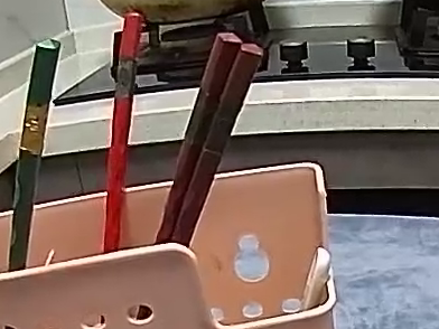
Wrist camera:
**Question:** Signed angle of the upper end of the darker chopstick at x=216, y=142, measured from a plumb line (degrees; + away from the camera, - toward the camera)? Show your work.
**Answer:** Ends: upper x=255, y=42; lower x=179, y=243
Axis, lower to upper (right, down, forward): (0.30, -0.83, -0.46)
Up: (-0.16, -0.93, -0.32)
Result: -12

